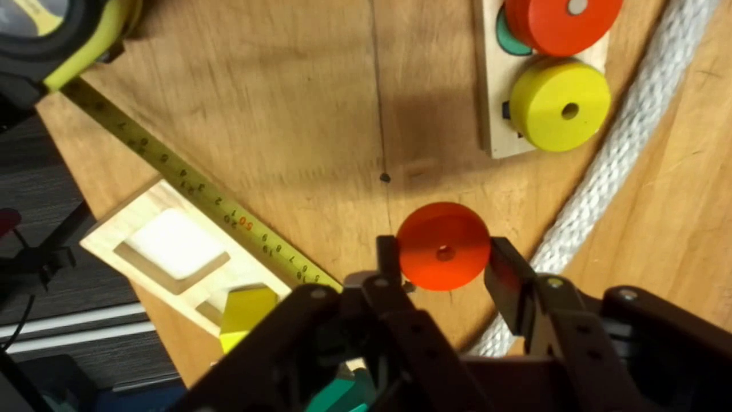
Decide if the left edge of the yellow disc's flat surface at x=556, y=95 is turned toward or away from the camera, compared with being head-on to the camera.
Toward the camera.
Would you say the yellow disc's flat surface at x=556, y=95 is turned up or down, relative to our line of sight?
Down.
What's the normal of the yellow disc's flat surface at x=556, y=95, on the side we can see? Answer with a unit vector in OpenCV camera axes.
(0.10, 0.52, -0.85)
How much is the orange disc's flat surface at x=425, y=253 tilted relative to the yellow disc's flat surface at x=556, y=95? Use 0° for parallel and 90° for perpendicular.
10°.
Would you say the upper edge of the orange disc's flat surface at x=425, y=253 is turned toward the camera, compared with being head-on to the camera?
Yes.
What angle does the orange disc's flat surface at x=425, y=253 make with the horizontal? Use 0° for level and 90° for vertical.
11°.
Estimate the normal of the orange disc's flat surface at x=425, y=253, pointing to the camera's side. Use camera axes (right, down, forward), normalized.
(0.04, 0.38, -0.92)
